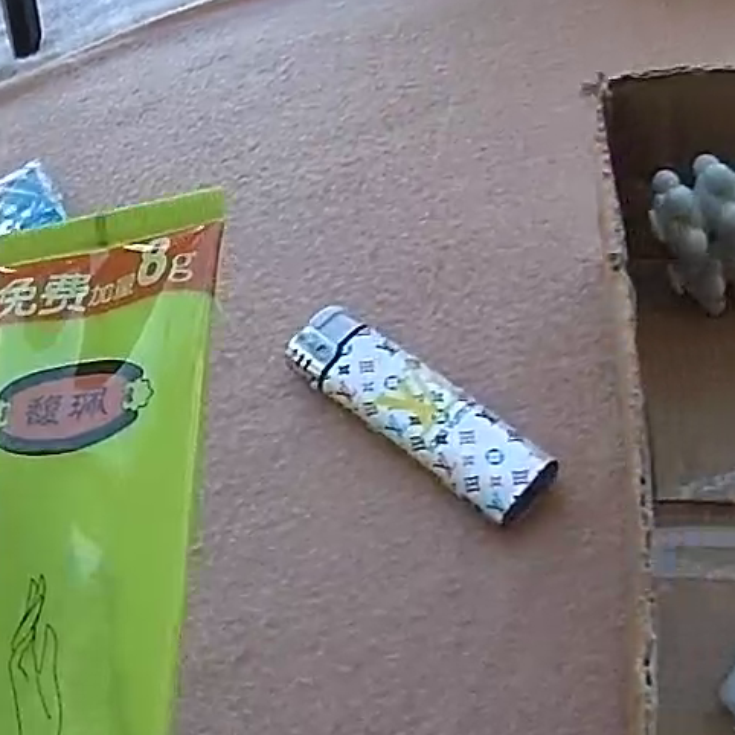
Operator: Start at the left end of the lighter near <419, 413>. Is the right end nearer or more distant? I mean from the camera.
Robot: nearer
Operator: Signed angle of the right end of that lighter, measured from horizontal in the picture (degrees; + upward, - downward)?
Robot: -38
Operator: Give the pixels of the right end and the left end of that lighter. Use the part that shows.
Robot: <534, 506> and <300, 324>
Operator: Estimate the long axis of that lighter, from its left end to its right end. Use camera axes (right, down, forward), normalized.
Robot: x=0.69, y=0.50, z=-0.52
